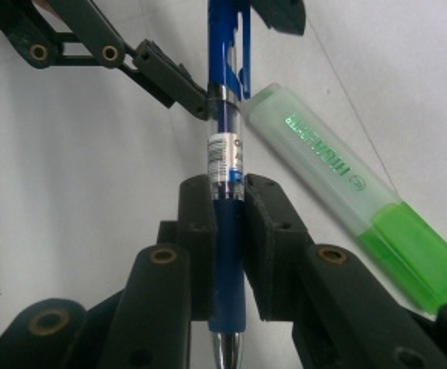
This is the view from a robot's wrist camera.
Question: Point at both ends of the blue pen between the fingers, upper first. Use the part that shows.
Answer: 224,0 and 229,368

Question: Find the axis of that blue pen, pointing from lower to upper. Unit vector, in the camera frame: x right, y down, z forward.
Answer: x=-0.01, y=-1.00, z=0.07

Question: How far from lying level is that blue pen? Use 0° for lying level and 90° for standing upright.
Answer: 15 degrees

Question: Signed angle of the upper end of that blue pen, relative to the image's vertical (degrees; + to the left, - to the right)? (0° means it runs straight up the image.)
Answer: 1

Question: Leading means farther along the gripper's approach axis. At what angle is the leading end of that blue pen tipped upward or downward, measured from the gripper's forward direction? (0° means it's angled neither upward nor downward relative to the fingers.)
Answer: 68 degrees up

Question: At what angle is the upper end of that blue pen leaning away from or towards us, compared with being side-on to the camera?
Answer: 6 degrees away

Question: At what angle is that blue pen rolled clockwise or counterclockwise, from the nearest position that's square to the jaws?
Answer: 1 degree CCW

